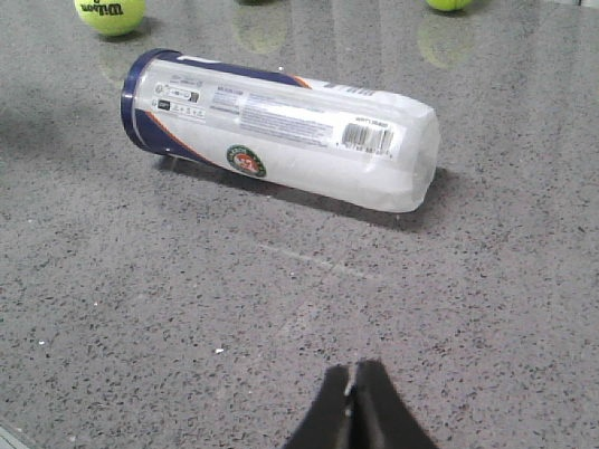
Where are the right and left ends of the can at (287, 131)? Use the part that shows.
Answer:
(435, 168) and (122, 90)
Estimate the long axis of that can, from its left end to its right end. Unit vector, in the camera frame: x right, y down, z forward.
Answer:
x=0.88, y=0.26, z=-0.39
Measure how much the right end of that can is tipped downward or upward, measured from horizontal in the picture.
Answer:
down by 14 degrees
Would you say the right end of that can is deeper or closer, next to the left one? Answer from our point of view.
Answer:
closer
